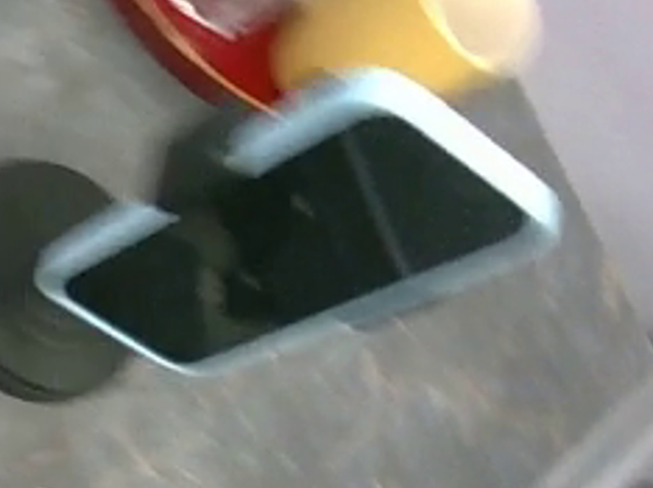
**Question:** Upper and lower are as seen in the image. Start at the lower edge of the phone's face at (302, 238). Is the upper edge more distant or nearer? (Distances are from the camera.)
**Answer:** Nearer

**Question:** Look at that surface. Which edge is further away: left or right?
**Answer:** Left

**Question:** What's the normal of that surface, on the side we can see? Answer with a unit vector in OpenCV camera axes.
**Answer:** (-0.13, 0.79, -0.60)

